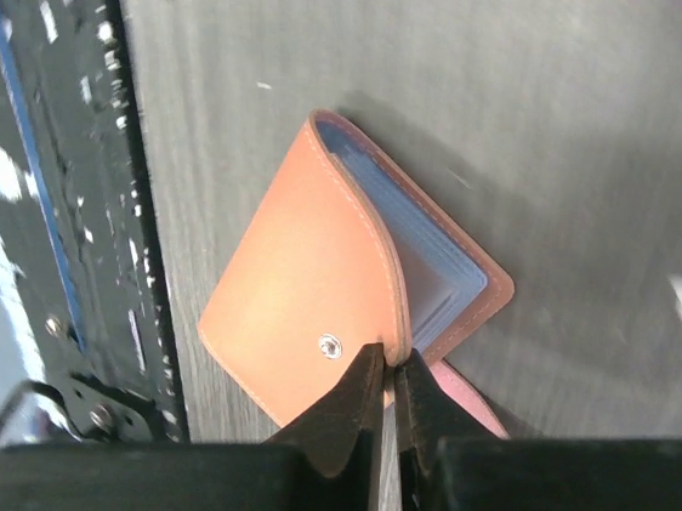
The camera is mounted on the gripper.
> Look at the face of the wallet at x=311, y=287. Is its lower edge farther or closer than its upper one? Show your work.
Normal (right, down, forward): x=-0.60, y=0.29, z=-0.74
Result: farther
